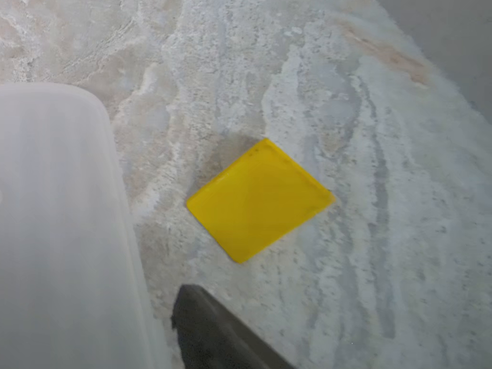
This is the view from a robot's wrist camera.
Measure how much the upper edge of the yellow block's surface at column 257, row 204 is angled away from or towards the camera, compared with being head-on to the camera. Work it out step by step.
Normal (right, down, forward): x=0.05, y=0.05, z=-1.00
Result: towards by 6°
